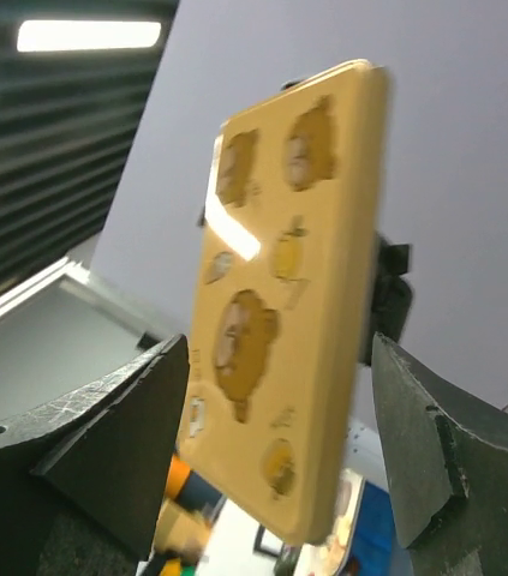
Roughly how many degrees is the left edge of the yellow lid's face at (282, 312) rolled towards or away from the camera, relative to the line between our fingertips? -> 51° away from the camera.
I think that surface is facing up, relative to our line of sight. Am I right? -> Yes.
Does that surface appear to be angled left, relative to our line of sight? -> Yes.
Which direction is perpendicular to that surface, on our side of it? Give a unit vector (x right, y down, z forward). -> x=-0.83, y=-0.13, z=-0.54
